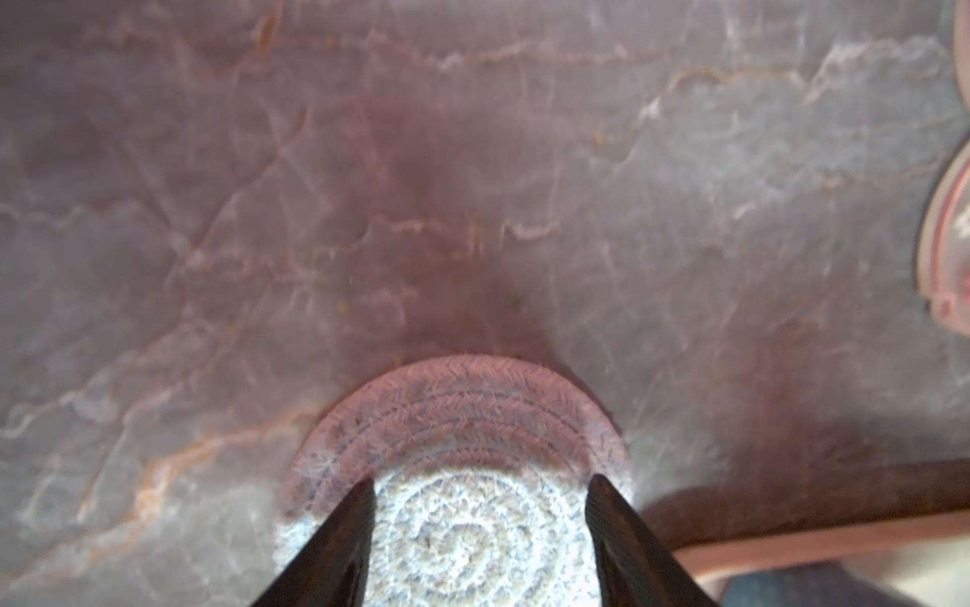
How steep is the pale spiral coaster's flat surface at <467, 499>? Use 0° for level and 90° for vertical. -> 2°
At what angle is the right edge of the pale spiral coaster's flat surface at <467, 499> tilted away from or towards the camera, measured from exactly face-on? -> away by 3°
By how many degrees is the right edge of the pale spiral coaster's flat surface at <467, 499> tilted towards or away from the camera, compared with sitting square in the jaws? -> away by 4°
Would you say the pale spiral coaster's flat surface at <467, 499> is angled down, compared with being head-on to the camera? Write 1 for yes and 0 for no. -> 1
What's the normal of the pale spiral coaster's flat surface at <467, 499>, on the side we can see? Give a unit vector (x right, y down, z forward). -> x=0.08, y=0.18, z=-0.98
